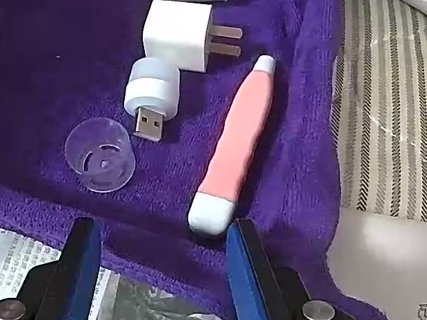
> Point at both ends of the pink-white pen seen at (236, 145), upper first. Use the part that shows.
(268, 55) and (202, 234)
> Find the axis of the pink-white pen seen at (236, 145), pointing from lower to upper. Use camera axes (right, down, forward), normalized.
x=0.34, y=-0.84, z=0.42
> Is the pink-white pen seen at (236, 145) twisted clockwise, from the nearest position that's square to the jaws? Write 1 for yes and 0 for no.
1
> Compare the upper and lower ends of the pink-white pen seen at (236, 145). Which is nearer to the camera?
Lower
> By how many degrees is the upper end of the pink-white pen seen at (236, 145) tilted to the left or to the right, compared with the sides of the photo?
20 degrees right
